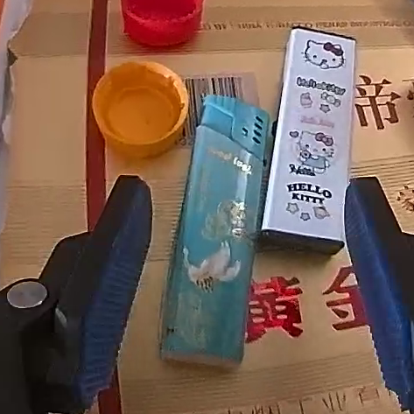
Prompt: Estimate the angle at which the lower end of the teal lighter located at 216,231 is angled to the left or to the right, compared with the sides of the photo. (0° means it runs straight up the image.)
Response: 10 degrees left.

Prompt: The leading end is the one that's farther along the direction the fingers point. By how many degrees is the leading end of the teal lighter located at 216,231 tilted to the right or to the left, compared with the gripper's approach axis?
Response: 9 degrees right.

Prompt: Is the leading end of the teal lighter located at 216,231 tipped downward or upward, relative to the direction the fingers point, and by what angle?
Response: 36 degrees up.

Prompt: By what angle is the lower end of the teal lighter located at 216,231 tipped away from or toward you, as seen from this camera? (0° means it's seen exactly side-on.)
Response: 20 degrees toward.

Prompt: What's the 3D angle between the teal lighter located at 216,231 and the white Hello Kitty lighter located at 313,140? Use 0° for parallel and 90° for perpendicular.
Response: 2 degrees.

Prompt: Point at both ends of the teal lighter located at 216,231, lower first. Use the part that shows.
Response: 194,362 and 239,98

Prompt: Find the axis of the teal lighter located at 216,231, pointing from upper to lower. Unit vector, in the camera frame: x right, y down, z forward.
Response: x=-0.17, y=0.92, z=-0.36

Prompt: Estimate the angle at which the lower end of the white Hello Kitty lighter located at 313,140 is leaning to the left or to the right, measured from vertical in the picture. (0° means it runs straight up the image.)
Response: 7 degrees left.

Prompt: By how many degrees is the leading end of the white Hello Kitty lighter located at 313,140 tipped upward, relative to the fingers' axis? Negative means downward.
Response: 36

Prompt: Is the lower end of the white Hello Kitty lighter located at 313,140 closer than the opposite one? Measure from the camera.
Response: Yep.

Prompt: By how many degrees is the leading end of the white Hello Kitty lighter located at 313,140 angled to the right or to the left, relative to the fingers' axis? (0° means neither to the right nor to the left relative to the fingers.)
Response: 12 degrees right.

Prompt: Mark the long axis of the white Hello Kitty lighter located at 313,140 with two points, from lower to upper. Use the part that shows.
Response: 298,249 and 326,30

